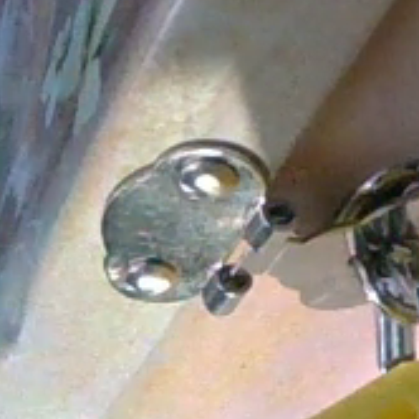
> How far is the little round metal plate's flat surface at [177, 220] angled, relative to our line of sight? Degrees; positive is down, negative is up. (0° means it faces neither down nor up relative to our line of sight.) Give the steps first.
Normal (right, down, forward): x=-0.06, y=0.80, z=-0.59
Result: 54
